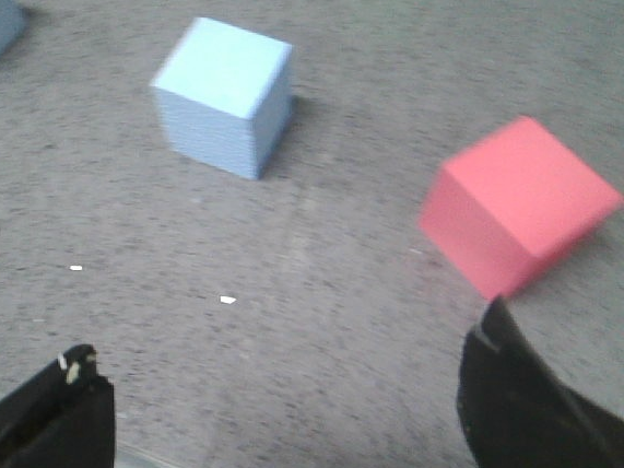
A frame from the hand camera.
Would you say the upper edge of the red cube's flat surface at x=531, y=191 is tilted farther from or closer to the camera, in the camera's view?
farther from the camera
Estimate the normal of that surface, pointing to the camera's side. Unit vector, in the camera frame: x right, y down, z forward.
x=0.07, y=-0.47, z=-0.88
